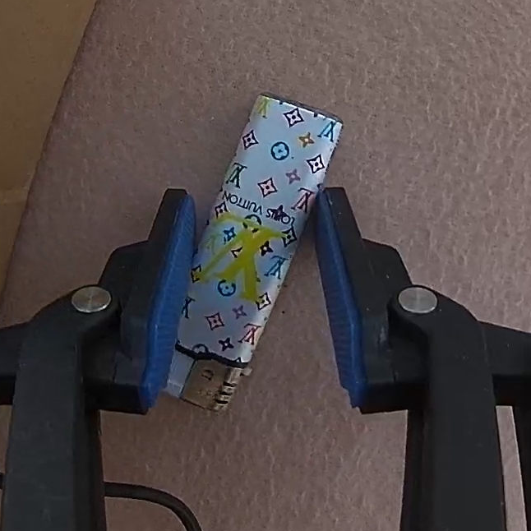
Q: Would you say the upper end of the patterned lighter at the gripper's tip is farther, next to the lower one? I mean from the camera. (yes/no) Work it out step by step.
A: Ends: upper (298, 104); lower (194, 404)
Axis, lower to upper (right, down, forward): x=0.32, y=-0.94, z=-0.14
Result: no
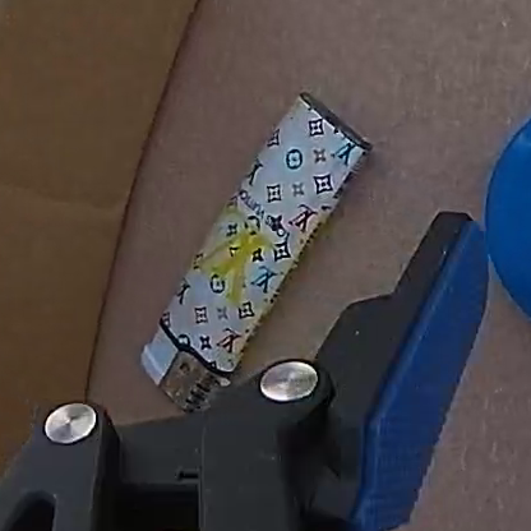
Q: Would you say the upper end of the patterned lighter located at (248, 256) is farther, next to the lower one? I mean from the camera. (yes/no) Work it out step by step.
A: Ends: upper (331, 112); lower (173, 402)
Axis, lower to upper (right, down, forward): x=0.49, y=-0.82, z=-0.31
Result: no
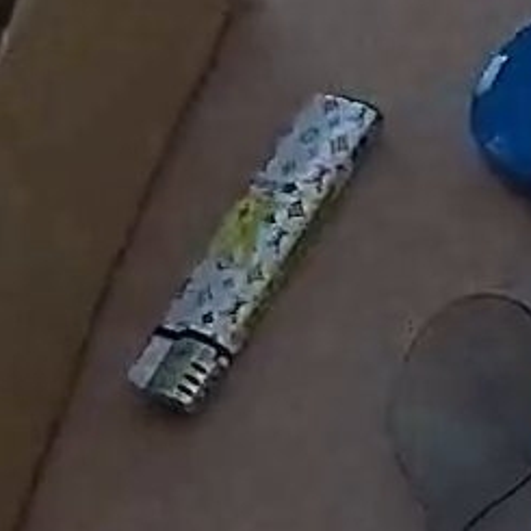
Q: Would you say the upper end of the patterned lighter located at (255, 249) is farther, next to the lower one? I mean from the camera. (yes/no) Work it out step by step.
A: Ends: upper (356, 95); lower (160, 406)
Axis, lower to upper (right, down, forward): x=0.52, y=-0.82, z=0.25
Result: yes
